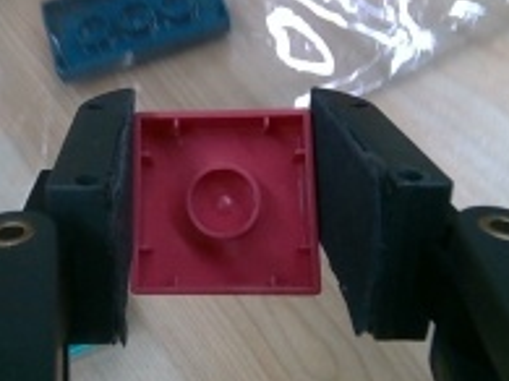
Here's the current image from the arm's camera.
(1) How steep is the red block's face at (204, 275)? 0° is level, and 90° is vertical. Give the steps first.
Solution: Normal (right, down, forward): x=0.07, y=-0.12, z=-0.99
Up: x=-0.01, y=-0.22, z=-0.97
Result: 8 degrees
